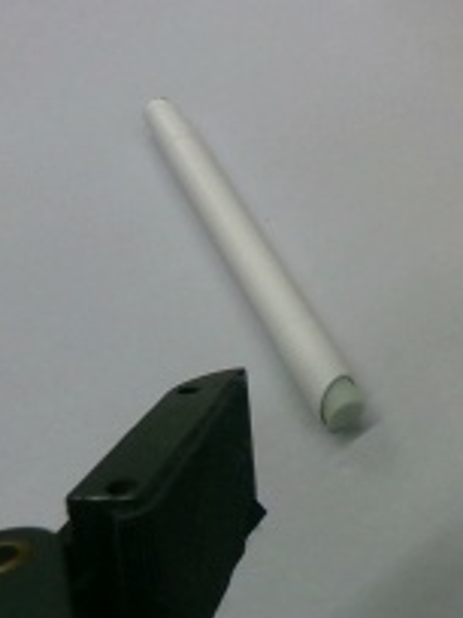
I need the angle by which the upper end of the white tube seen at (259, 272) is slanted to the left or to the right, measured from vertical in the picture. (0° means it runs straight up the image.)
To the left by 31°.
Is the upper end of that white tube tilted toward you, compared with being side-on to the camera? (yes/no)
No.
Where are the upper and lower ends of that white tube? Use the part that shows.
(154, 100) and (352, 425)
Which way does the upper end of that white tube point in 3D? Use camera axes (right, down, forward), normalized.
(-0.33, -0.63, 0.70)
